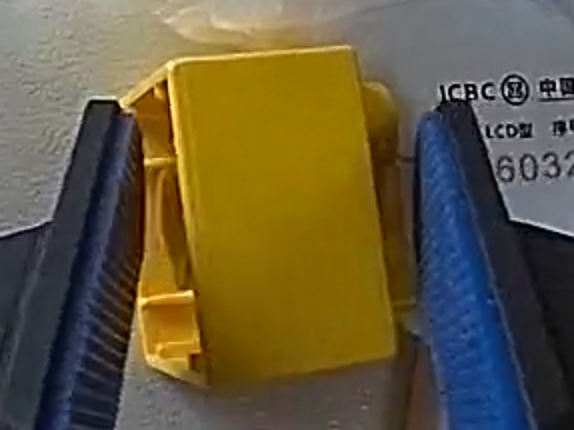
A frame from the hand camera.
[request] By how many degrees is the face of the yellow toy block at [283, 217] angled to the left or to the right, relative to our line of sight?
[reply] Right by 13°
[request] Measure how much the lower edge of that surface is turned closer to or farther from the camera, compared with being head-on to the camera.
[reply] Farther by 1°
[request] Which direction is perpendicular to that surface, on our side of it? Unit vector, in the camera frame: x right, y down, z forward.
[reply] [0.24, 0.02, -0.97]
